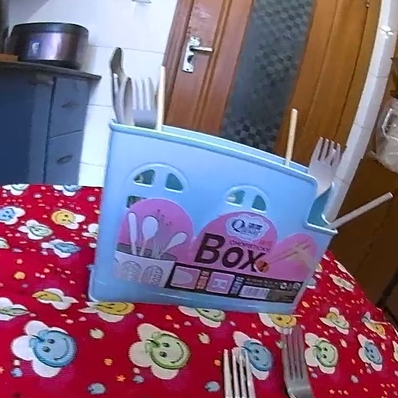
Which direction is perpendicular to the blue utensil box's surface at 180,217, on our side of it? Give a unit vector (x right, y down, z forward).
x=0.11, y=0.30, z=-0.95
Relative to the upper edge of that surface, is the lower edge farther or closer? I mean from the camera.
Farther.
